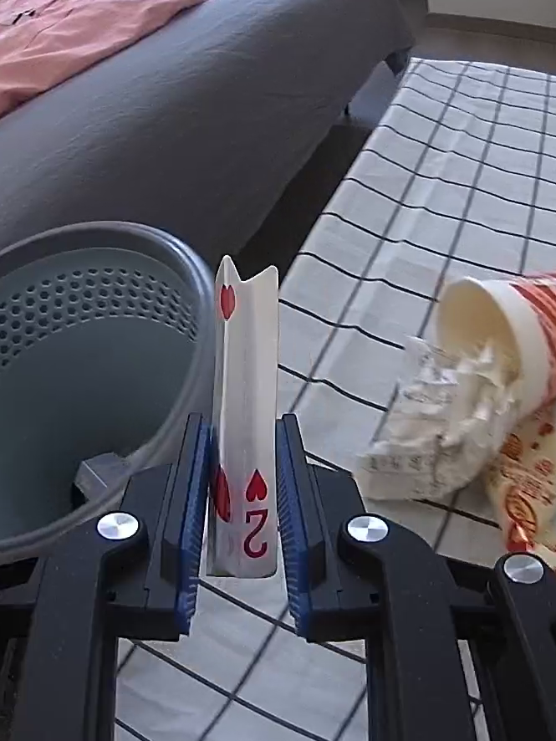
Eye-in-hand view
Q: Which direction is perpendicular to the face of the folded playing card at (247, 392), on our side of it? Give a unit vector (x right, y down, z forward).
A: (0.10, -0.50, -0.86)
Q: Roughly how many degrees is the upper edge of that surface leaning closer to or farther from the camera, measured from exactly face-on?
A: farther by 27°
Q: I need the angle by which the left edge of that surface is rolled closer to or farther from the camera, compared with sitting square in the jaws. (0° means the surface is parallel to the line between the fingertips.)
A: closer by 2°
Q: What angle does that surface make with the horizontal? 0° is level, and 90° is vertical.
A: 13°
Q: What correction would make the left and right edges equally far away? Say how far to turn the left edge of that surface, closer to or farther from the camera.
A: turn it farther from the camera by 4°
